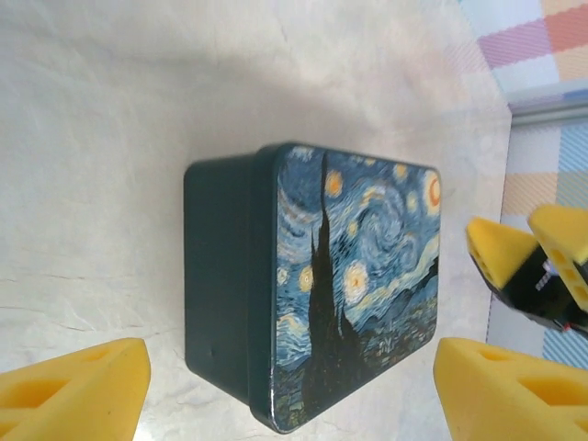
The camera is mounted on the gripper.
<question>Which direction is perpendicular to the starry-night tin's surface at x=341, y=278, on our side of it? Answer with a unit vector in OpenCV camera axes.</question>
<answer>x=0.73, y=0.04, z=-0.69</answer>
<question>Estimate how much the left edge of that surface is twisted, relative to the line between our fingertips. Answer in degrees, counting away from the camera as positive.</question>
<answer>-46</answer>
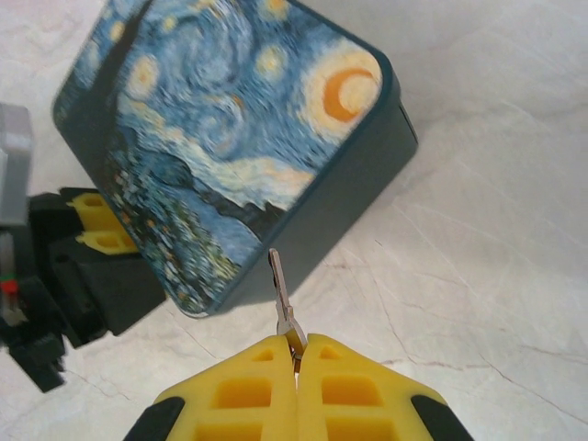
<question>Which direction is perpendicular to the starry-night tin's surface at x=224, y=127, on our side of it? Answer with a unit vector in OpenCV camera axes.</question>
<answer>x=-0.45, y=-0.11, z=-0.89</answer>
